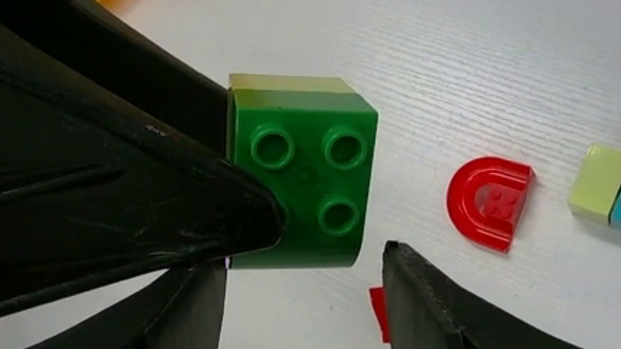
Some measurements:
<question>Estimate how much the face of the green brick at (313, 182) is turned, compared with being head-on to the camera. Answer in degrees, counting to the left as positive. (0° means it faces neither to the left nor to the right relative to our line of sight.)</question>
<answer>-7</answer>
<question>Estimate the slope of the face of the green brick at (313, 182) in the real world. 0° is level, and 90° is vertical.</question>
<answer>45°.</answer>
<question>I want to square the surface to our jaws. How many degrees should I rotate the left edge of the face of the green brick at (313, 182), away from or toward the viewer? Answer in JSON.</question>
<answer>{"turn": "away", "degrees": 7}</answer>
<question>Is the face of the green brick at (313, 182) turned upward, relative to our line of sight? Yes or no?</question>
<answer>No.</answer>
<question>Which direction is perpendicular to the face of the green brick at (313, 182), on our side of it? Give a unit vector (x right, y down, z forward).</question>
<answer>[0.12, 0.27, -0.96]</answer>
